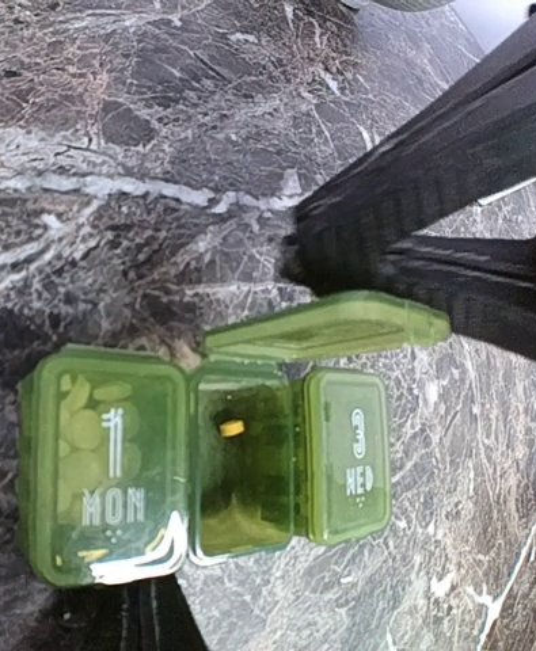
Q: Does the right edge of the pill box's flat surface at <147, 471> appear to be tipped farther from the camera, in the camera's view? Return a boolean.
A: True
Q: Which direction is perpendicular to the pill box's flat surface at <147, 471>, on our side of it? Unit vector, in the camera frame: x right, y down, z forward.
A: x=0.61, y=-0.21, z=-0.76
